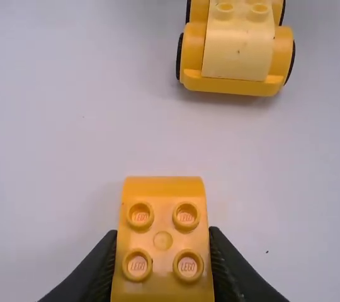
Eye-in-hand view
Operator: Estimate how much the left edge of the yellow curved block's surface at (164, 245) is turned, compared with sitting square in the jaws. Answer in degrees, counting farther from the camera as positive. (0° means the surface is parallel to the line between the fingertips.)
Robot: 1
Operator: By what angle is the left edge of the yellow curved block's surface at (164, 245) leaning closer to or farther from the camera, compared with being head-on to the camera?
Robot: 1 deg farther
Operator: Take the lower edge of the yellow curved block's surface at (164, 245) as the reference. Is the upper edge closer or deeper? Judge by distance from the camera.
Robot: Deeper
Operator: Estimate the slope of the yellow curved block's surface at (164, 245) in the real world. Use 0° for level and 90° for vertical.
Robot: 3 deg
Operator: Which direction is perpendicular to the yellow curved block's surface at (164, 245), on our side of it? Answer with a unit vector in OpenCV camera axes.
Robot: [0.01, -0.51, -0.86]
